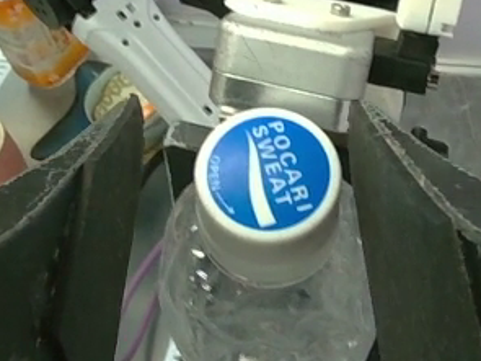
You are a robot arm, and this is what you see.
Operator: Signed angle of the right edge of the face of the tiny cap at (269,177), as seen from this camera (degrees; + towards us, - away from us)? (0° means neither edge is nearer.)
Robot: 1
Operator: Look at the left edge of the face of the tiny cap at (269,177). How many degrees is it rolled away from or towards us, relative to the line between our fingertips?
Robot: 2 deg away
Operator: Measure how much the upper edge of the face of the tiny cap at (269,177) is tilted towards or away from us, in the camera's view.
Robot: 23 deg away
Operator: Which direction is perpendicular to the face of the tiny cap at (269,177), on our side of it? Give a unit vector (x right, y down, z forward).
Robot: x=-0.05, y=-0.39, z=-0.92
